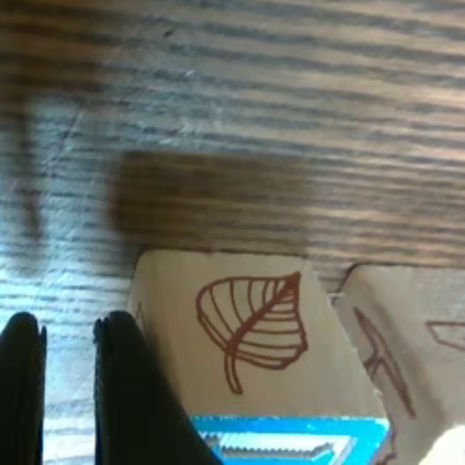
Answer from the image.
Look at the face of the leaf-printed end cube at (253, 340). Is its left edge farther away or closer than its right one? closer
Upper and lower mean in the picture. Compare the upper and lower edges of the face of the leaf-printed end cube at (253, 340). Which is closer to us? the lower edge
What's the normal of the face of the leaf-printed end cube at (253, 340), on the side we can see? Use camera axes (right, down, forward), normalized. x=0.18, y=-0.76, z=-0.62
